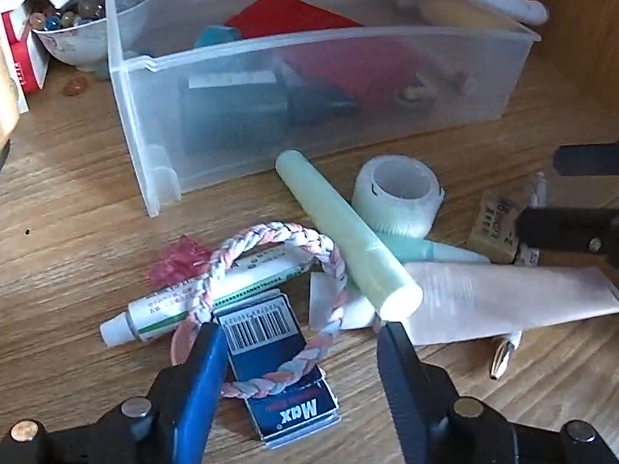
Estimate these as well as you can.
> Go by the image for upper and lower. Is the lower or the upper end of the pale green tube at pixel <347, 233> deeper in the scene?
upper
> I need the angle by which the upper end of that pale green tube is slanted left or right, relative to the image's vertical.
left by 39 degrees
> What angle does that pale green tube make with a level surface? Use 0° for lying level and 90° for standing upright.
15 degrees
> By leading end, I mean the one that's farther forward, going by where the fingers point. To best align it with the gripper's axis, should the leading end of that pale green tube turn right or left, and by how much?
turn it right by 21 degrees
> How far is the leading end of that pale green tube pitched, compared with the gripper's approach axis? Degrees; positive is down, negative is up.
-19
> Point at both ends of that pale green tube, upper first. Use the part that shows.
<281, 153> and <412, 313>
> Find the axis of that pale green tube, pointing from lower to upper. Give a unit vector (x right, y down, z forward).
x=-0.37, y=-0.53, z=0.76
